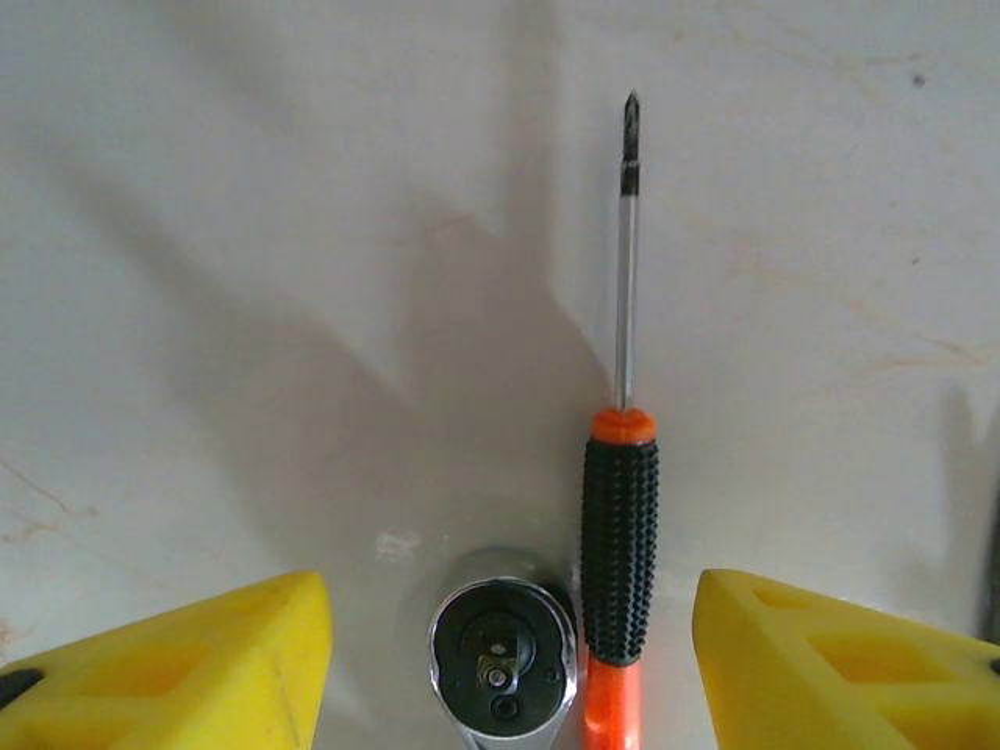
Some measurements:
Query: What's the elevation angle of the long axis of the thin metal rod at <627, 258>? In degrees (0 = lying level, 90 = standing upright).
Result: 4°.
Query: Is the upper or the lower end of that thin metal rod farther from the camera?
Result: The lower end.
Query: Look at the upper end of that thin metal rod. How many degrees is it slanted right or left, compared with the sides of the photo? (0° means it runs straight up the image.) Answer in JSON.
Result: {"direction": "right", "degrees": 2}
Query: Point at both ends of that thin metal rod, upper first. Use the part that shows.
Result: <632, 92> and <623, 410>
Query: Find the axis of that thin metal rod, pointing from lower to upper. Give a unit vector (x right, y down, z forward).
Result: x=-0.03, y=-0.95, z=-0.32
